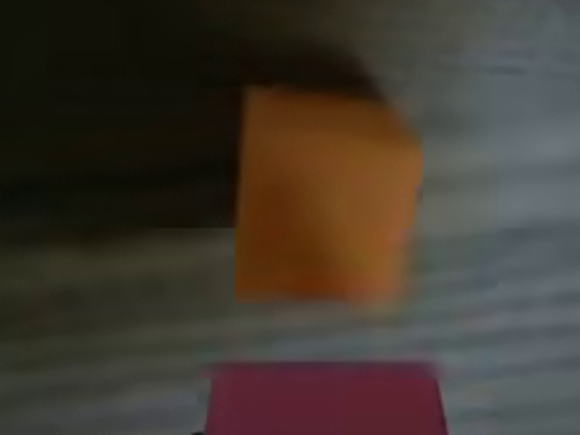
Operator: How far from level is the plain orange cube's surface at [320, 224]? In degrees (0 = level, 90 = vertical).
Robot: 4°
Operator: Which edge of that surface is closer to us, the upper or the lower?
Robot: Upper
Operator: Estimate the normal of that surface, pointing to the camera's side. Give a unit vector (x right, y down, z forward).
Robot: (0.02, 0.35, -0.94)
